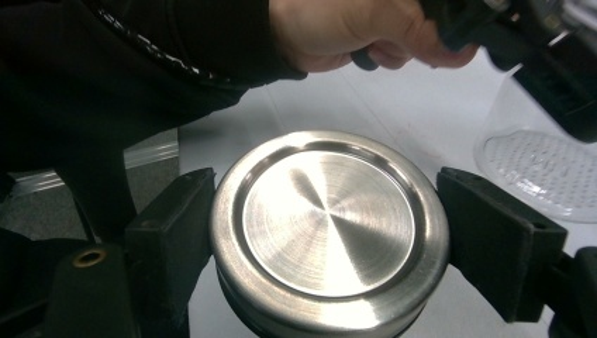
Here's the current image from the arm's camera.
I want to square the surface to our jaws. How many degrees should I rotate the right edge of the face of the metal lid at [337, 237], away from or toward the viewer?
turn it 3 deg away from the viewer
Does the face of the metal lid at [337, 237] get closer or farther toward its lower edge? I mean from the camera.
closer
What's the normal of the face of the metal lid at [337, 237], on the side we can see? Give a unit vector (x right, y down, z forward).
[-0.04, -0.61, -0.79]
